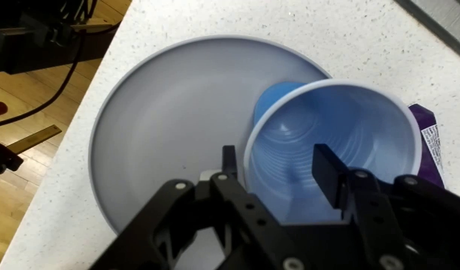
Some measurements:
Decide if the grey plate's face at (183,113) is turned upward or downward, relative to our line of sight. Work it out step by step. Normal (right, down, forward): [0.05, 0.34, -0.94]
Result: down
